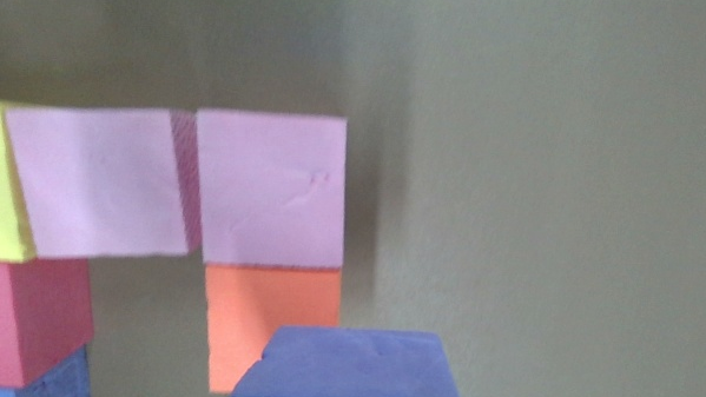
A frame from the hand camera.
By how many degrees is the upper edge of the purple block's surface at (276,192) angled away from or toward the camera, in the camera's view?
6 deg toward.

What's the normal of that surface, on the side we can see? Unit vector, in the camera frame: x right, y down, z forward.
(0.01, 0.11, -0.99)

